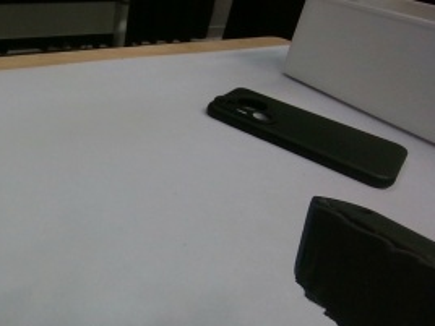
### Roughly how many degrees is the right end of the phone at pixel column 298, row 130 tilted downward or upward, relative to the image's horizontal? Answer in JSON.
{"direction": "down", "degrees": 22}

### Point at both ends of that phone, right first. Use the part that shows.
column 402, row 171 and column 213, row 96

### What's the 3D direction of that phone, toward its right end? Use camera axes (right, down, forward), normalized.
(0.86, 0.45, -0.23)

